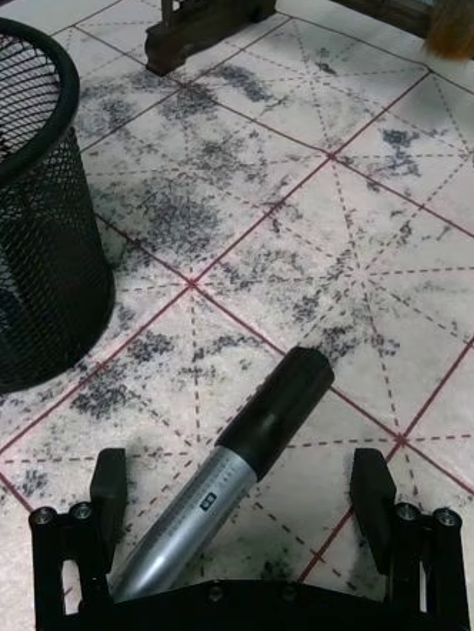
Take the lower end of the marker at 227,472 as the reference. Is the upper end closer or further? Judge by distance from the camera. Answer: Further
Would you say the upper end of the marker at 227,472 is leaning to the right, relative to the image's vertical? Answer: Yep
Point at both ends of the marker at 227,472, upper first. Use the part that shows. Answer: 320,353 and 123,606
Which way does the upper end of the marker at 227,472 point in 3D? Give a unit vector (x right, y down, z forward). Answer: [0.61, -0.67, 0.43]
